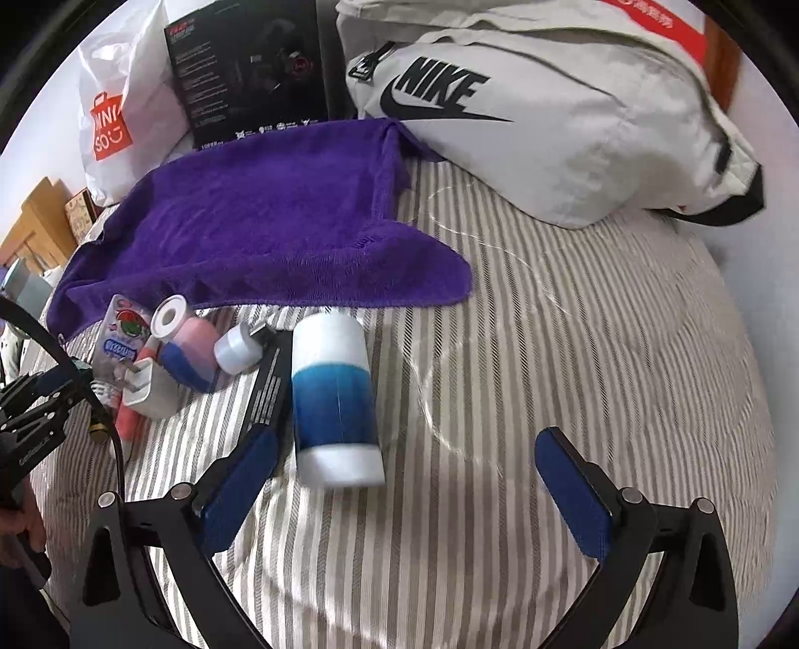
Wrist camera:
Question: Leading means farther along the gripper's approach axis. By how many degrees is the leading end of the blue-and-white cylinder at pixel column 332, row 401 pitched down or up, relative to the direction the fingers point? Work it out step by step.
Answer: Ends: upper column 328, row 312; lower column 340, row 490
Axis, lower to upper (right, down, forward): x=-0.14, y=-0.84, z=0.53
Fingers: x=0.02, y=-0.21, z=0.98
Result: up by 46 degrees

